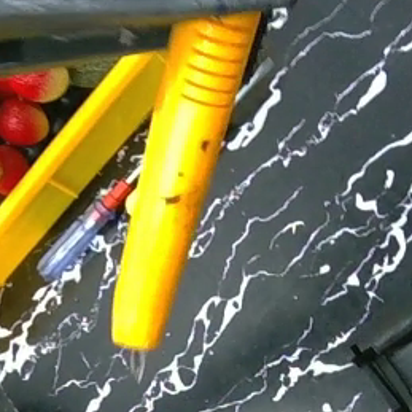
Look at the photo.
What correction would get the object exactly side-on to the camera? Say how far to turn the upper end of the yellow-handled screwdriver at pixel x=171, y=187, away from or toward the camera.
Turn it 24 deg away from the camera
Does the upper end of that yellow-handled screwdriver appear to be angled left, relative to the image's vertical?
No
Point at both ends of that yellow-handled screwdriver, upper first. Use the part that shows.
x=217, y=0 and x=131, y=350
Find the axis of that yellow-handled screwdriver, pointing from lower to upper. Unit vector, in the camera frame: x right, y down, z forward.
x=0.25, y=-0.88, z=-0.40
